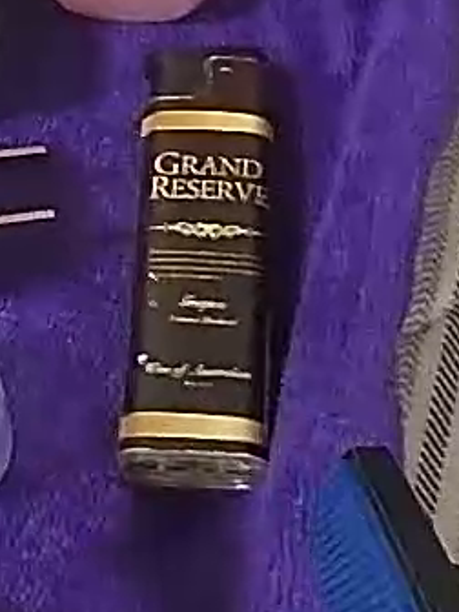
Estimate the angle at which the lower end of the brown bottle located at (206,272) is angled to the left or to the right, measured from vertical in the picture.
left by 2 degrees
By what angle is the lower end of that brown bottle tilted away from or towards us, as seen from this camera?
towards by 27 degrees
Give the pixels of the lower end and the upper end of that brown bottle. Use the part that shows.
(197,491) and (211,52)
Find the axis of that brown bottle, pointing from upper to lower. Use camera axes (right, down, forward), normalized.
(-0.02, 0.91, -0.41)
